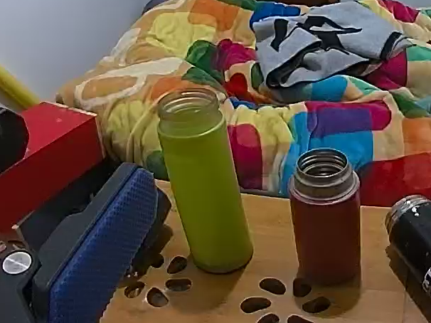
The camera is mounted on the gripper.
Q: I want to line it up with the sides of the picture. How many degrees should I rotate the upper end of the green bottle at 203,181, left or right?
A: Turn it 14° right.
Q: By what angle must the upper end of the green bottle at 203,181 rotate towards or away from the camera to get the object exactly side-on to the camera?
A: Turn it 34° away from the camera.
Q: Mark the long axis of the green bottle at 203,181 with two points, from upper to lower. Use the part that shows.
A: 182,88 and 229,271
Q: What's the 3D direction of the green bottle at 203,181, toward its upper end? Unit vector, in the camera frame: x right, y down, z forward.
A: x=-0.18, y=-0.85, z=-0.50
